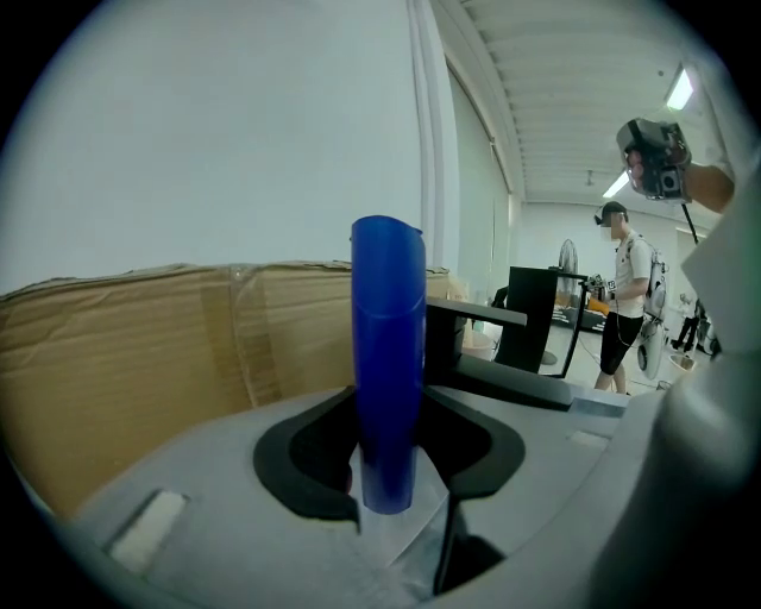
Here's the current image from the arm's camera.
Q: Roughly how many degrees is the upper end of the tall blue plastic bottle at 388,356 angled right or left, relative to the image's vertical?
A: 0 deg
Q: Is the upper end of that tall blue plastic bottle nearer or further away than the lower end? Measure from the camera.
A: nearer
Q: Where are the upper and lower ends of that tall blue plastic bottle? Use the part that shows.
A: 387,216 and 386,513
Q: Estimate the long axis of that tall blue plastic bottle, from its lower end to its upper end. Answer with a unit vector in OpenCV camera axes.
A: x=-0.01, y=-1.00, z=-0.10
